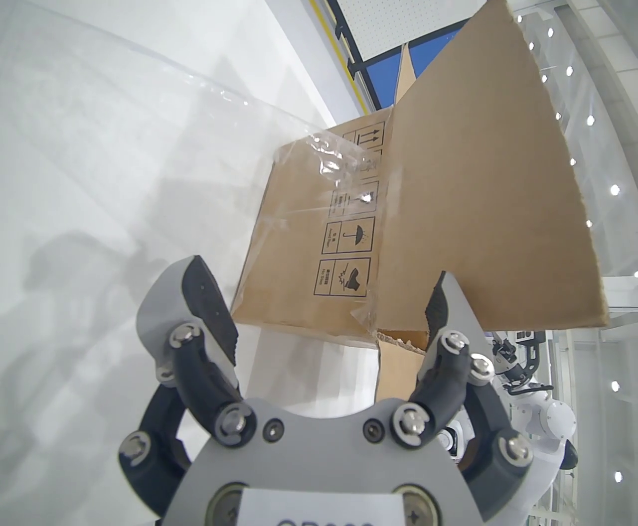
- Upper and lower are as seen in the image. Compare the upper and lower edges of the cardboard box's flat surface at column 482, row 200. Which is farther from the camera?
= Upper.
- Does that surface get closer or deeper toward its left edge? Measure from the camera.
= Deeper.
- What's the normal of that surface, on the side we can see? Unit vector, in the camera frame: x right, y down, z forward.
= [-0.83, -0.27, -0.49]
